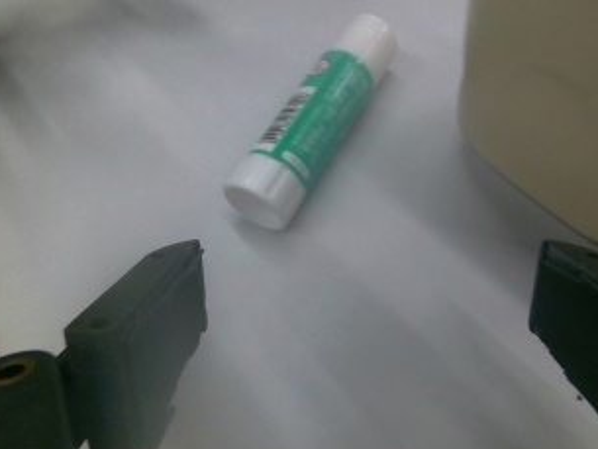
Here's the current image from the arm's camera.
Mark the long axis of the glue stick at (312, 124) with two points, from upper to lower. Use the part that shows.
(385, 21) and (247, 218)

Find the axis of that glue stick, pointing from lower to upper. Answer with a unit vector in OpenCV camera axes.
(0.50, -0.79, 0.36)

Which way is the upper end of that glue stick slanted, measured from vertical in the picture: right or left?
right

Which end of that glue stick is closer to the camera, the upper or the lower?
lower

